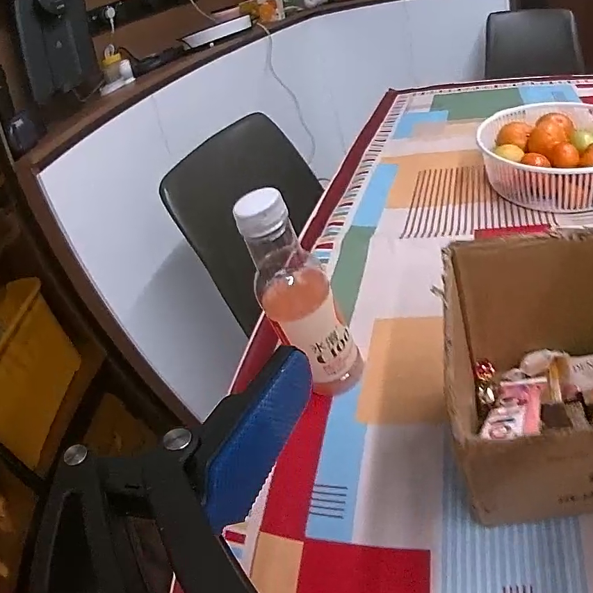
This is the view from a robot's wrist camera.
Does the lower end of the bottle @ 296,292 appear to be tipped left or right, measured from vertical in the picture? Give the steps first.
Ends: lower 350,388; upper 250,192
Result: Right.

